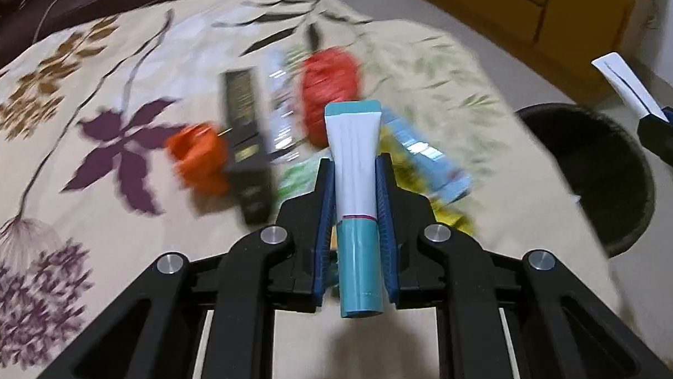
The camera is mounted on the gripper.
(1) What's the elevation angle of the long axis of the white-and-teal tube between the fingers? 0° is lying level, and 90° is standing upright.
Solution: 4°
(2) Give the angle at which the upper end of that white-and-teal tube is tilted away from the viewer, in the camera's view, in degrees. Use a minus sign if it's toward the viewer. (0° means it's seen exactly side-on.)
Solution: 30
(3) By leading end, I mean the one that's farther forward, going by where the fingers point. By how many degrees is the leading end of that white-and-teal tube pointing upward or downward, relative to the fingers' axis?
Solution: 27° upward
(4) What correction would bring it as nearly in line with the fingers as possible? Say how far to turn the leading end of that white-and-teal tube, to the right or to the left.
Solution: Turn it 3° to the right
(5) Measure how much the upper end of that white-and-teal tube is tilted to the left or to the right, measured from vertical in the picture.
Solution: 4° to the left
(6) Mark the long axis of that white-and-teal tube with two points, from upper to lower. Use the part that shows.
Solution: (x=349, y=101) and (x=363, y=316)
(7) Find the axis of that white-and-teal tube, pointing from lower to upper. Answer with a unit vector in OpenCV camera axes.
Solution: (-0.02, -0.86, 0.51)
